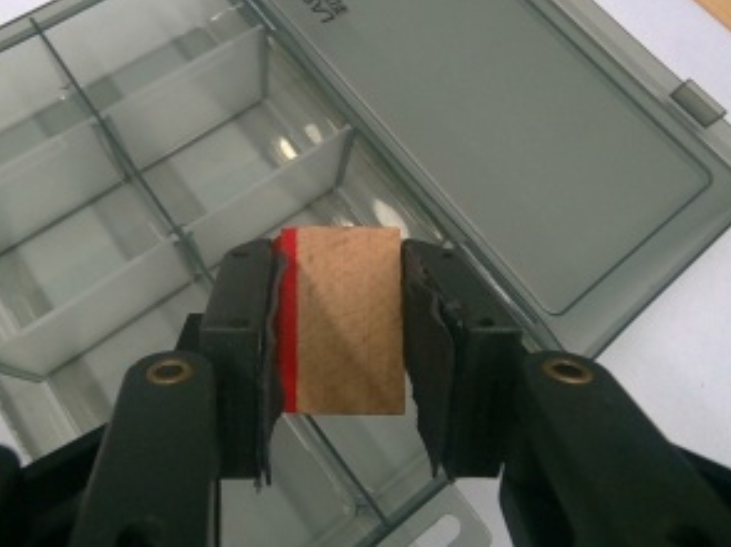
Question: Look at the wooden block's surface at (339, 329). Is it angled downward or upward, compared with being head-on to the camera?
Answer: Downward

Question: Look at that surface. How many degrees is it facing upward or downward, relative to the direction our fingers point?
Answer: 11° upward

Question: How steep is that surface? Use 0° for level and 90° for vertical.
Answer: 27°

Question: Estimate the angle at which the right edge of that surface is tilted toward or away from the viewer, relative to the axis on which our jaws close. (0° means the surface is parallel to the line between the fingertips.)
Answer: 6° away from the viewer

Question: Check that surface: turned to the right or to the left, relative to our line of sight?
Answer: To the right

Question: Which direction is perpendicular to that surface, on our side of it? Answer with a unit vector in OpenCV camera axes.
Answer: [0.25, 0.17, -0.95]

